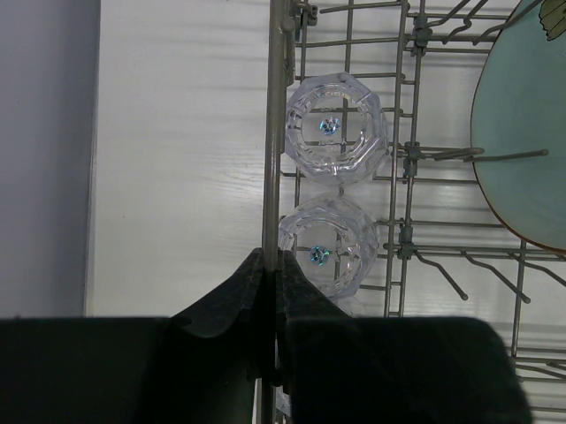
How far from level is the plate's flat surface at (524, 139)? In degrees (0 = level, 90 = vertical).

76 deg

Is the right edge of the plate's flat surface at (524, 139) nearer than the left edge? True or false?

true

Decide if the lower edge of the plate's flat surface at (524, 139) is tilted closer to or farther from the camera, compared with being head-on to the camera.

closer

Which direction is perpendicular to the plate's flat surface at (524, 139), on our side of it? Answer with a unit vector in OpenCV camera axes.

[-0.98, -0.10, -0.16]

